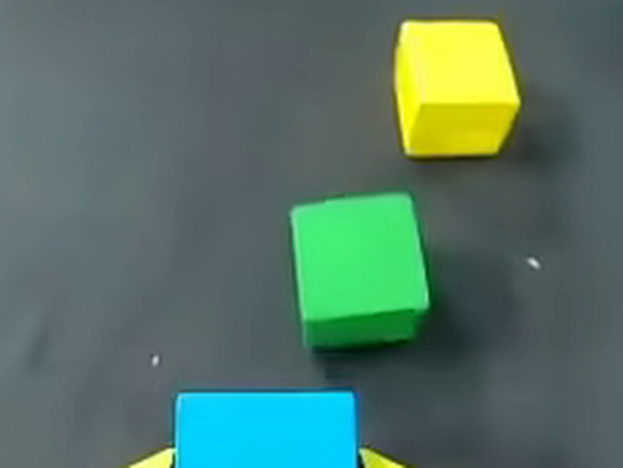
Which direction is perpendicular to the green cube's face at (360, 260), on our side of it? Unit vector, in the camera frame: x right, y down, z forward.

(-0.02, -0.40, -0.91)

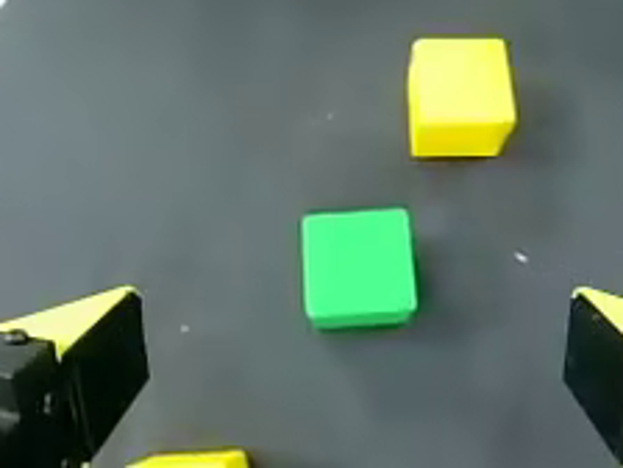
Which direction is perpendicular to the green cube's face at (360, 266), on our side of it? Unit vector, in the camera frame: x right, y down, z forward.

(-0.07, -0.27, -0.96)

